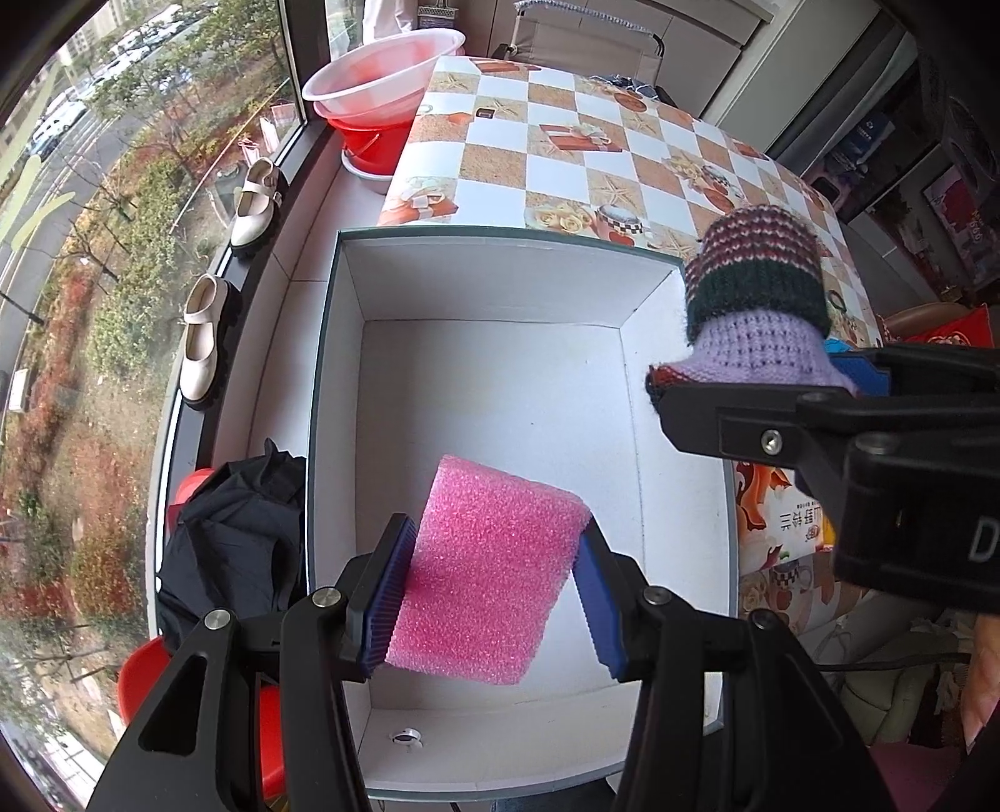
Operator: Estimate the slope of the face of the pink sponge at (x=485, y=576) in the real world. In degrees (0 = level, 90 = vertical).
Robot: 10 degrees
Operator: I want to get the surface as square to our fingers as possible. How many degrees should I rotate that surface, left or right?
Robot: turn it left by 4 degrees
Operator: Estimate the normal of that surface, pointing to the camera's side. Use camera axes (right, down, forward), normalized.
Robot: [0.11, -0.10, -0.99]
